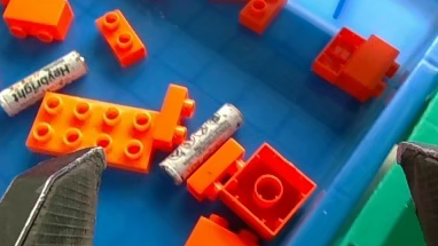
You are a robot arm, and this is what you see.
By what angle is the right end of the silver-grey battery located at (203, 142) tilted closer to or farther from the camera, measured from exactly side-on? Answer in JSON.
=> {"direction": "farther", "degrees": 16}
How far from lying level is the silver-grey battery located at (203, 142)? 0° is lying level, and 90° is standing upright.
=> 1 deg
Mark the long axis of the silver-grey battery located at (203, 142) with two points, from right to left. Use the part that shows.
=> (238, 110) and (168, 175)
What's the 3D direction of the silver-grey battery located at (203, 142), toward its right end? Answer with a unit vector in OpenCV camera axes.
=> [0.70, -0.64, 0.32]
